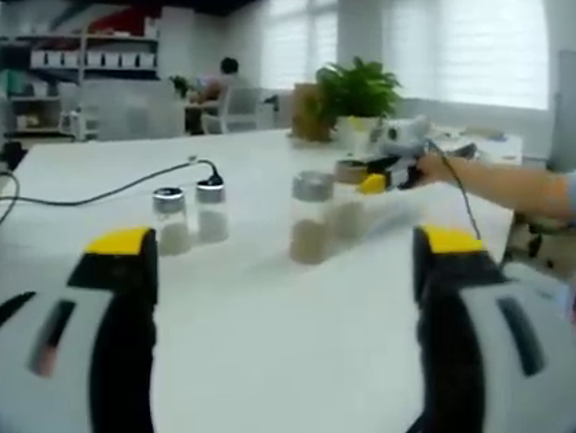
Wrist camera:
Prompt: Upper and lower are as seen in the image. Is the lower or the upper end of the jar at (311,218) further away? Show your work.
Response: Ends: upper (313,172); lower (308,262)
Axis, lower to upper (right, down, forward): x=0.03, y=-0.90, z=-0.43
Result: Lower.

